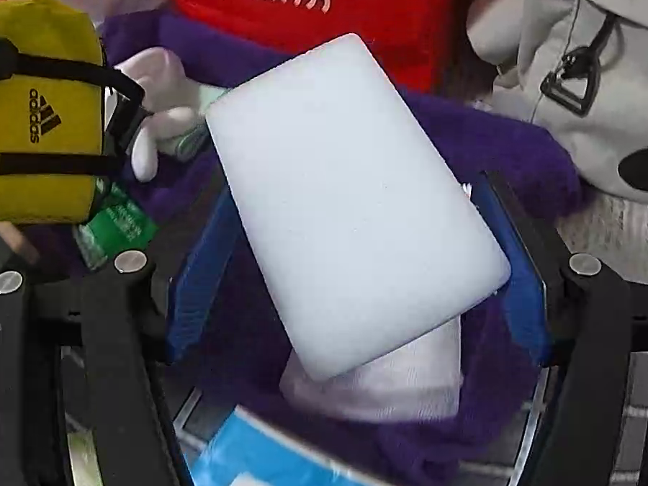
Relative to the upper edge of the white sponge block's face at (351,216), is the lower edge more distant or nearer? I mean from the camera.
nearer
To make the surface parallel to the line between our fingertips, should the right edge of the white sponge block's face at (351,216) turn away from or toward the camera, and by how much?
turn it 7 deg away from the camera
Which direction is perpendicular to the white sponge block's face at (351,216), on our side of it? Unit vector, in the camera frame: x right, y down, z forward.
[-0.19, -0.23, -0.95]
